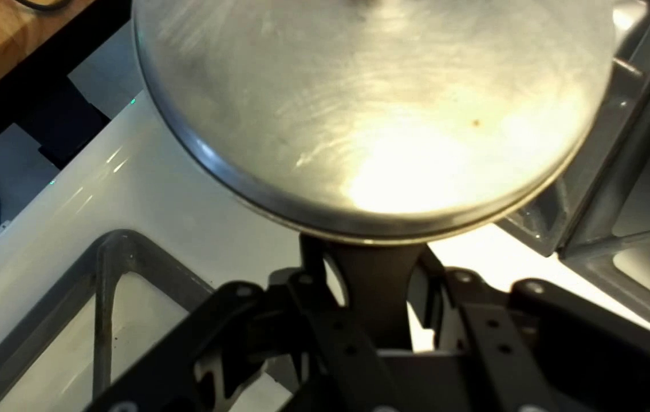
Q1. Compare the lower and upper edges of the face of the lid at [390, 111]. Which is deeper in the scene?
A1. The upper edge.

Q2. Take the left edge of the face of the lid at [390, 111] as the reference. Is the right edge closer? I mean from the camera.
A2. Nope.

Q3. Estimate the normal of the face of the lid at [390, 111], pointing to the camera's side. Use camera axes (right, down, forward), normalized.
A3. x=0.13, y=-0.12, z=-0.98

